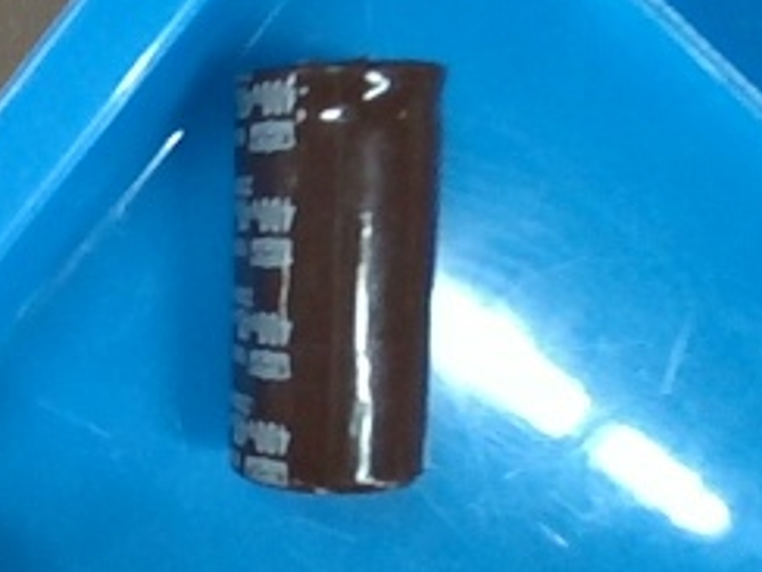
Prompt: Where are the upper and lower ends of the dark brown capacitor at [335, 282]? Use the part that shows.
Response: [338, 62] and [331, 492]

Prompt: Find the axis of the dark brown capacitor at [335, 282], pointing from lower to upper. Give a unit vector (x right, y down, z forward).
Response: (0.00, -0.99, -0.10)

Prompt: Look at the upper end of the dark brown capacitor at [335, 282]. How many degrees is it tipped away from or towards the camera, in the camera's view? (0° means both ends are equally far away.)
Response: 6 degrees towards.

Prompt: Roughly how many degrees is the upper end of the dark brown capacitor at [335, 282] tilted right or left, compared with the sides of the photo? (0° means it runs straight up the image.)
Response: 1 degree right.

